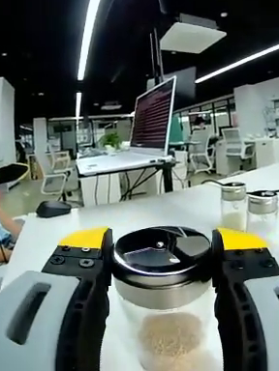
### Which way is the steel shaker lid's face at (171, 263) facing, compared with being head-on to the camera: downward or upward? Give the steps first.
Normal (right, down, forward): (-0.07, -0.92, -0.38)
Result: Up.

